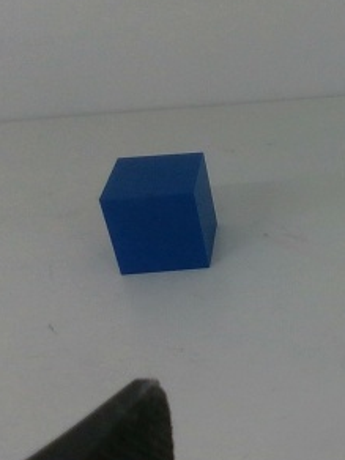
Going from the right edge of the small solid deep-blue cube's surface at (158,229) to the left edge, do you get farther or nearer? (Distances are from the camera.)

farther

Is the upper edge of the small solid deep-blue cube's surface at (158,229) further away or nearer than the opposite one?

nearer

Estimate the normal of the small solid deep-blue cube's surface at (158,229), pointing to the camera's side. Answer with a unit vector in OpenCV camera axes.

x=-0.12, y=0.55, z=-0.83

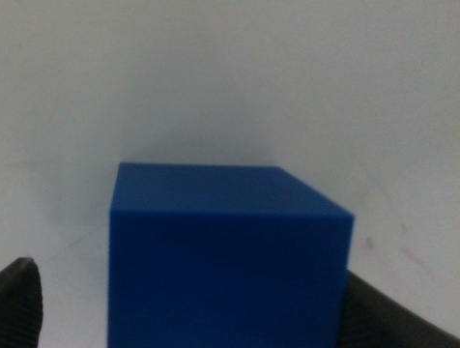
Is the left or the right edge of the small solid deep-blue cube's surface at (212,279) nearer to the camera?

the left edge

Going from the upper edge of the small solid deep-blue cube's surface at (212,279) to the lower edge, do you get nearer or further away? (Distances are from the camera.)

further away

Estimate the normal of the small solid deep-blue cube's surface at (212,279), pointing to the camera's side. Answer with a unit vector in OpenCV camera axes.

x=0.21, y=0.17, z=-0.96

